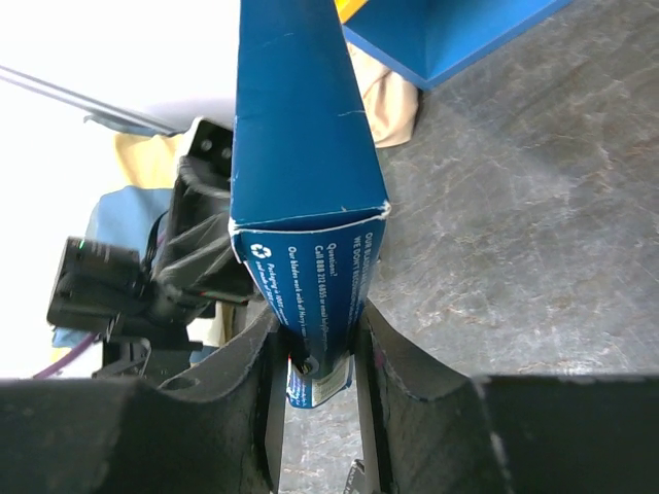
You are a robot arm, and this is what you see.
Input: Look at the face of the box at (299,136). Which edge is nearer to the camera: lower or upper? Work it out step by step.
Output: Normal (right, down, forward): x=-0.04, y=-0.54, z=-0.84
Result: lower
